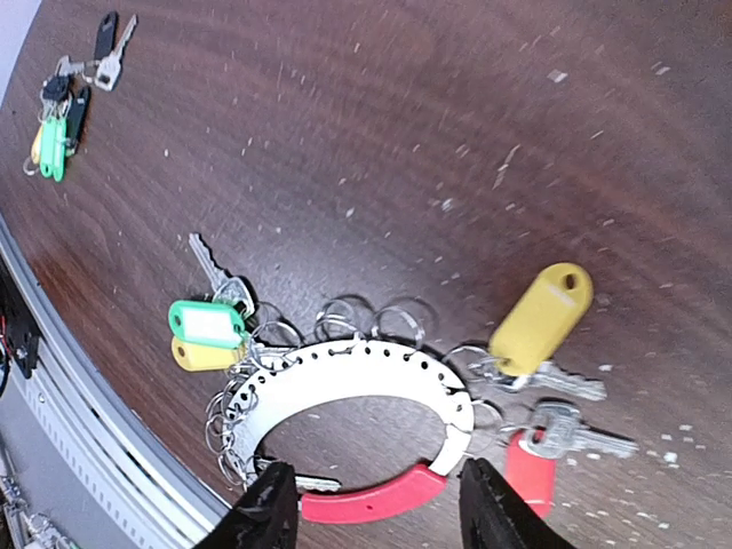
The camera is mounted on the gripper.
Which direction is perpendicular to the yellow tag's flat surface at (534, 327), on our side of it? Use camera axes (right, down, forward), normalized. (-0.38, 0.03, -0.92)
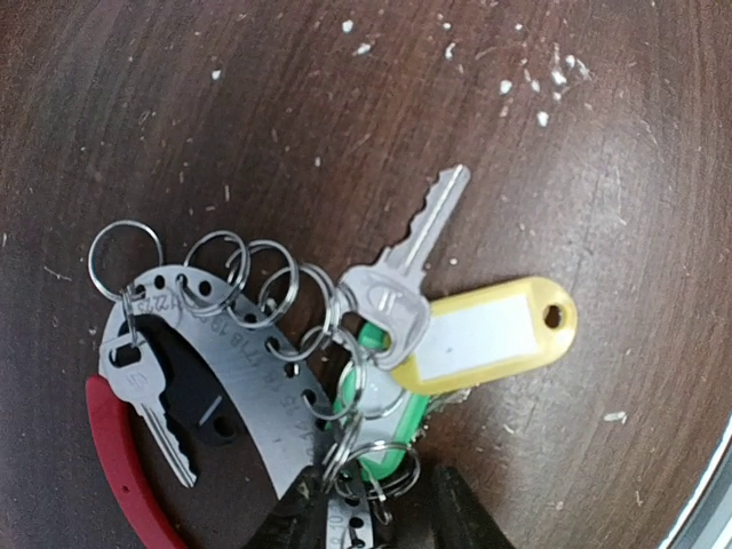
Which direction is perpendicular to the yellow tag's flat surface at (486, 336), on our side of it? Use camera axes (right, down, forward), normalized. (-0.11, -0.03, -0.99)
